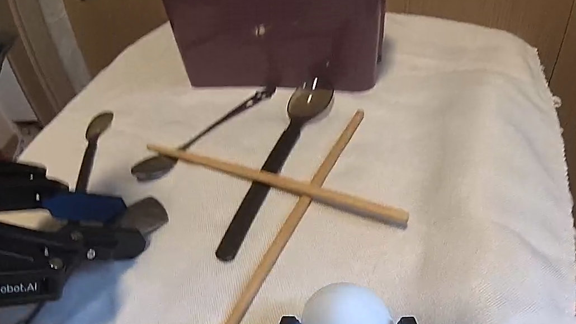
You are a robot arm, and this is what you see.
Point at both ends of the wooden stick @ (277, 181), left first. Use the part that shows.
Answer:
(147, 145) and (407, 221)
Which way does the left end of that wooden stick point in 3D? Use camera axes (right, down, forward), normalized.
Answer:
(-0.86, -0.23, 0.46)
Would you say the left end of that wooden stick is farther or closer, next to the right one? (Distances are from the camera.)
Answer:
farther
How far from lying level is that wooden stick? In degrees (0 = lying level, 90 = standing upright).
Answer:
0°
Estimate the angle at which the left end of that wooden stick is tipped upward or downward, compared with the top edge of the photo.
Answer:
16° up
